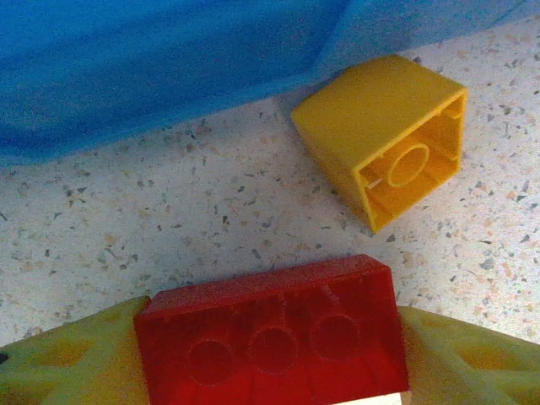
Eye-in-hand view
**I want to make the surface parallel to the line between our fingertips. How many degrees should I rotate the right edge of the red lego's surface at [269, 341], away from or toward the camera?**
Turn it 2° toward the camera.

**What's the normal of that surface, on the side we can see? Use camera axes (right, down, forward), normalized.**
(0.02, -0.04, -1.00)

